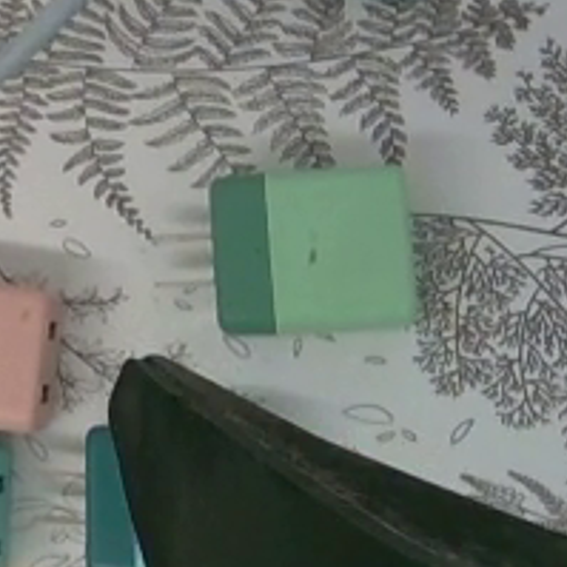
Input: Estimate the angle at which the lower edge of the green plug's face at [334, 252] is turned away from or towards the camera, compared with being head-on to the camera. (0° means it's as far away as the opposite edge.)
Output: Towards the camera by 7 degrees
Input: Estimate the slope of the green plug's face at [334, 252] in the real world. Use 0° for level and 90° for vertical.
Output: 4 degrees
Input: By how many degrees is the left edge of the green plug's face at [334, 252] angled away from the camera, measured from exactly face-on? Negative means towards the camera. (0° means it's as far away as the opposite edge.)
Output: -3
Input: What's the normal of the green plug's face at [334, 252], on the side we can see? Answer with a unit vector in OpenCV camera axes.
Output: [0.02, -0.09, -1.00]
